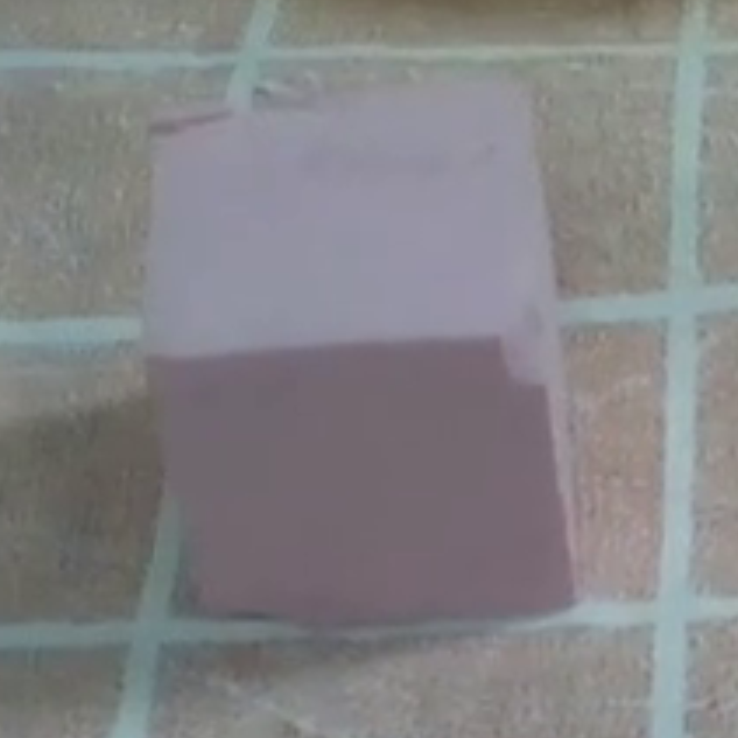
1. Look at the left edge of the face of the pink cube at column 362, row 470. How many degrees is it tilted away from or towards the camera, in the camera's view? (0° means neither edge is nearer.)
5° away from the camera
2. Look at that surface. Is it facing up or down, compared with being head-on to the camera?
Down
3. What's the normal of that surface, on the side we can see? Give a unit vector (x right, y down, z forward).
(-0.06, 0.68, -0.73)
